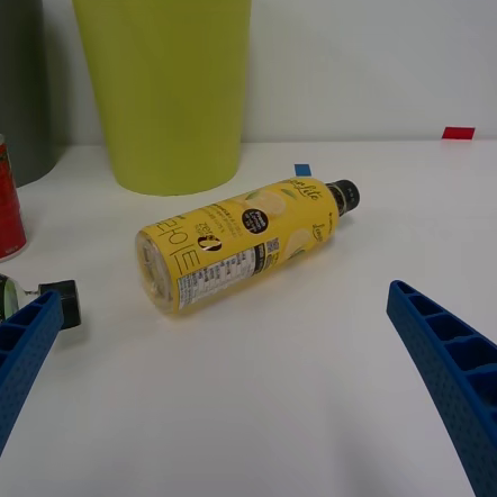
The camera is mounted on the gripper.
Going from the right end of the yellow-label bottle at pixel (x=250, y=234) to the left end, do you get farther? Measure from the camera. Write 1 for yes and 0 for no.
0

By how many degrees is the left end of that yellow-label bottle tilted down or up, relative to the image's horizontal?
24 degrees down

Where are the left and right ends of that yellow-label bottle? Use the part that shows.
(x=143, y=282) and (x=355, y=187)

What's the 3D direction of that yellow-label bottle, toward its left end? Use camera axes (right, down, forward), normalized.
[-0.78, 0.37, -0.51]

